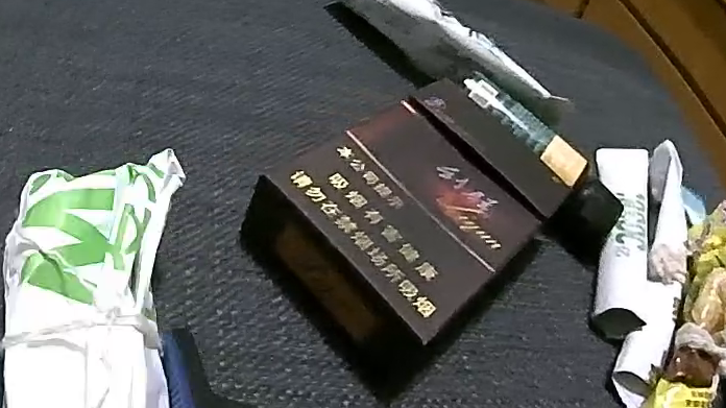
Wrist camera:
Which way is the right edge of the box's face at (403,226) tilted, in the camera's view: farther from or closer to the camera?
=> farther
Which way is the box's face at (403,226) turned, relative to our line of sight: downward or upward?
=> up
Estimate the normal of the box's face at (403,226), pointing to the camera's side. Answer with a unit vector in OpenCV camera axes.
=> x=0.36, y=-0.65, z=-0.67
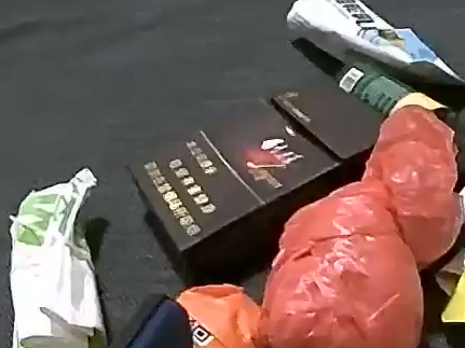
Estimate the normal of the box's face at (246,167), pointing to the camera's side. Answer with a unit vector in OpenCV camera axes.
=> x=-0.26, y=-0.74, z=-0.62
